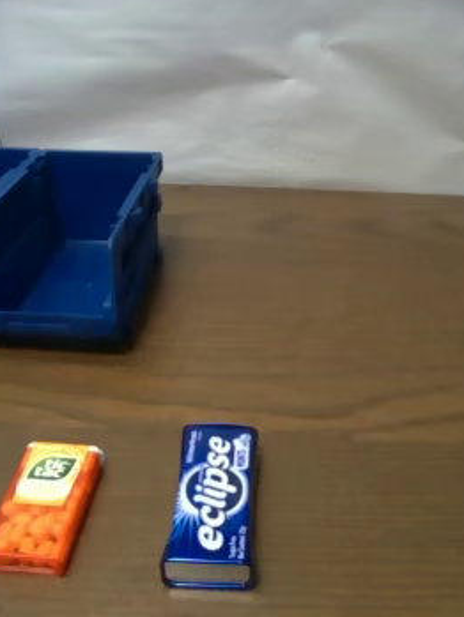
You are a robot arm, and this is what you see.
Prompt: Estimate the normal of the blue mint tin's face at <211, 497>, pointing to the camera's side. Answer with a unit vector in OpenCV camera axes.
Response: x=0.00, y=-0.80, z=-0.59

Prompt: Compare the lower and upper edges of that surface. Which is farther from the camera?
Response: The upper edge.

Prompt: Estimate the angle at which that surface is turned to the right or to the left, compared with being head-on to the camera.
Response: To the left by 2°.

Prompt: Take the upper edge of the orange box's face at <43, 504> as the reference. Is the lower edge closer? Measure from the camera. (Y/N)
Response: Y

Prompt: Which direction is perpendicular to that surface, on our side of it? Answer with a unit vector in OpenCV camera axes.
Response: x=0.00, y=-0.77, z=-0.64

